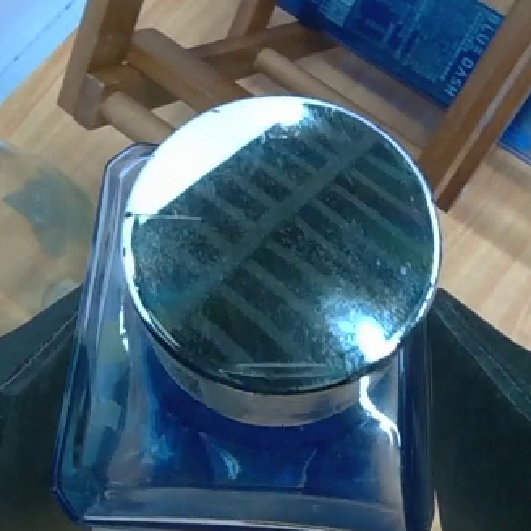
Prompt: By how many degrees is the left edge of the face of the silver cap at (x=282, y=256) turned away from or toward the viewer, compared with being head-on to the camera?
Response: toward by 2 deg

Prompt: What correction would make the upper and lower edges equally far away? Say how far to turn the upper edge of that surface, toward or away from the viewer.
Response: turn it toward the viewer by 20 deg

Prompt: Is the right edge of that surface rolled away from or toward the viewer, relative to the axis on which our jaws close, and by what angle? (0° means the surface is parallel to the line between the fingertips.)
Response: away by 1 deg

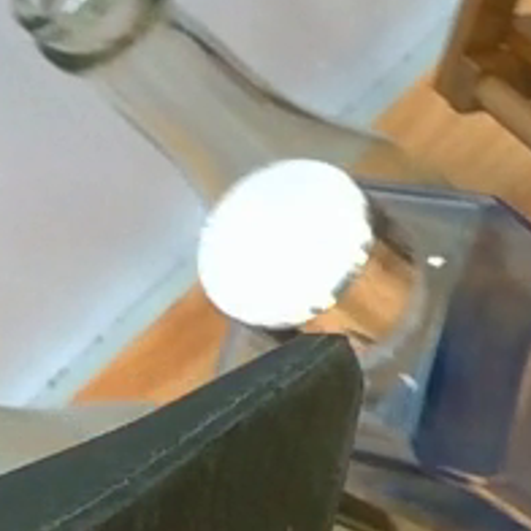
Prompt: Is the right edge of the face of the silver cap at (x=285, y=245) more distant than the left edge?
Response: nope

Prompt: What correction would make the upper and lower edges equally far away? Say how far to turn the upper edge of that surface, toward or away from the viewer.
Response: turn it toward the viewer by 26 deg

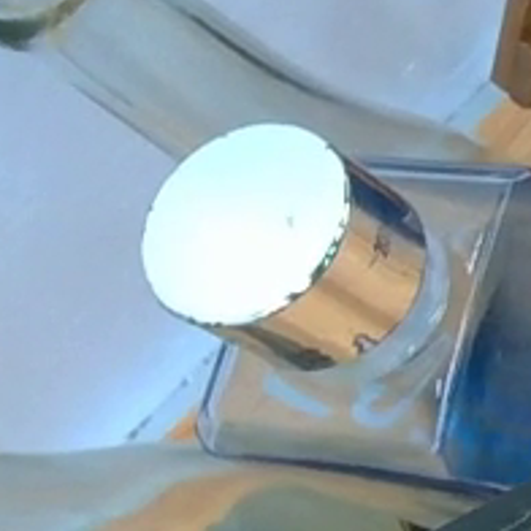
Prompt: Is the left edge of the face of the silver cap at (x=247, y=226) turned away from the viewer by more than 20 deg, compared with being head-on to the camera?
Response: yep

